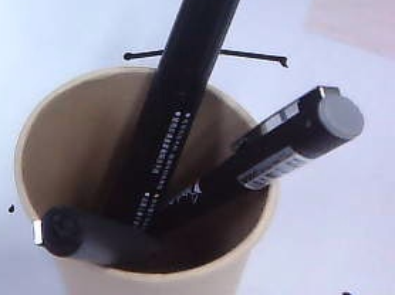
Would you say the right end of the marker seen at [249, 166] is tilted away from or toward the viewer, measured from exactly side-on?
Toward
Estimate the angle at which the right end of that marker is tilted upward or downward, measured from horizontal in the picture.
Up by 34 degrees
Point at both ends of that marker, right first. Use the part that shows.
[349, 98] and [153, 229]
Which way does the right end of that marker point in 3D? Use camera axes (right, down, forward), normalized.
(0.44, -0.37, -0.82)
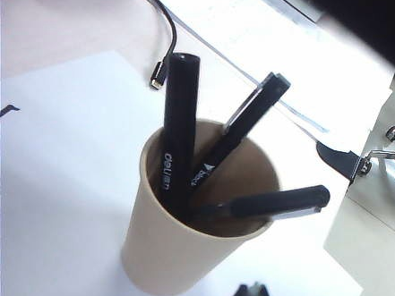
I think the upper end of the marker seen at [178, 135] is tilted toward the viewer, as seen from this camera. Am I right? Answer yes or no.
Yes
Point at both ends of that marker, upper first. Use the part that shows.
[185, 53] and [171, 218]
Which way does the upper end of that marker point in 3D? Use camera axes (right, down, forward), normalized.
(0.09, -0.91, -0.41)
